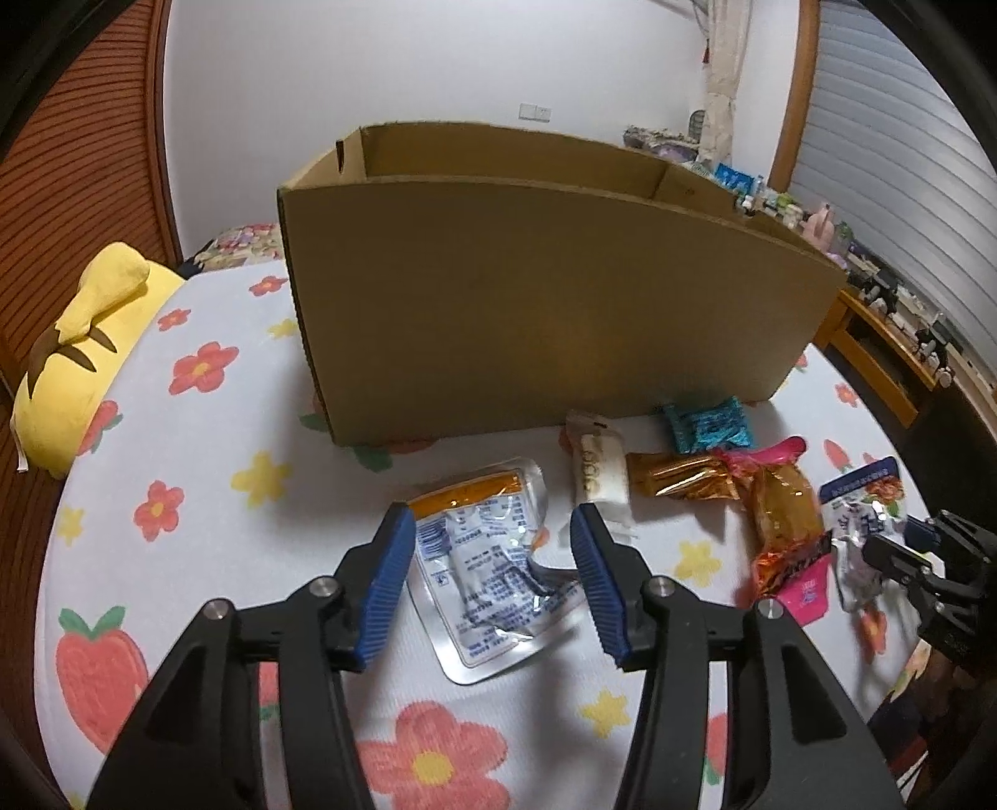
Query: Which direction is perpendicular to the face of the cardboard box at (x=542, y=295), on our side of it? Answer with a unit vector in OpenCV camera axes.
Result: x=0.21, y=0.75, z=-0.63
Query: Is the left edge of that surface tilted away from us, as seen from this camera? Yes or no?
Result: no
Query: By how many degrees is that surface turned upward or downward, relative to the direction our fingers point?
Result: 36 deg down
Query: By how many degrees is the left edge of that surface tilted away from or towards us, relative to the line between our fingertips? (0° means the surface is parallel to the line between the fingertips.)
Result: 12 deg towards
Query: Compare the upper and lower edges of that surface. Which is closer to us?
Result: upper
